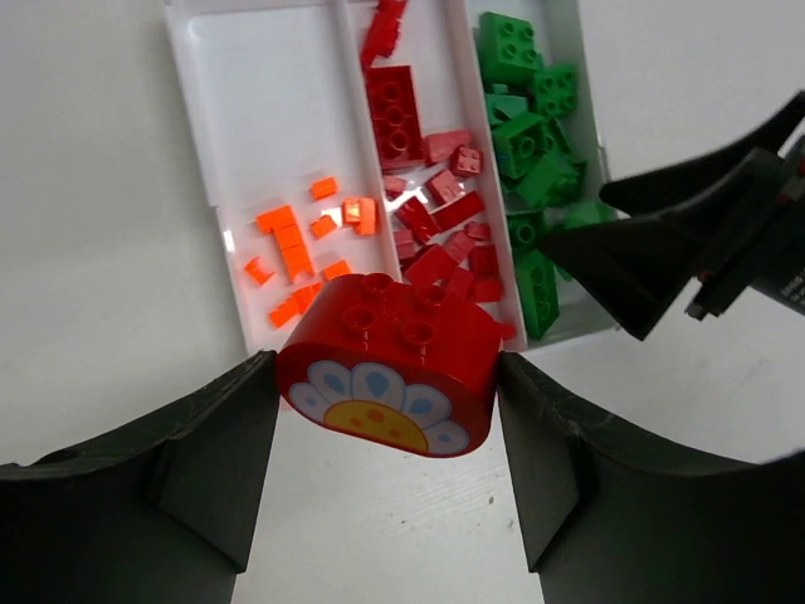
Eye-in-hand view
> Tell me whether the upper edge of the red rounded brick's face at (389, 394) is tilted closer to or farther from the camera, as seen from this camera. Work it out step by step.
Normal (right, down, forward): (-0.26, 0.61, -0.75)
Result: closer to the camera
